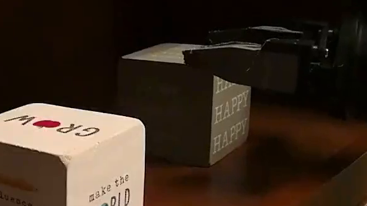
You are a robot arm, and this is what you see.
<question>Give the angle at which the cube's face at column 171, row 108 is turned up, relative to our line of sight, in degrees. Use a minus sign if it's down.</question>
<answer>-11</answer>
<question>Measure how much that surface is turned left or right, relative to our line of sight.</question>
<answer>27 degrees left</answer>
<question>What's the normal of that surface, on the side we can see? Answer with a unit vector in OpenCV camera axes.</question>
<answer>x=-0.44, y=0.16, z=-0.88</answer>
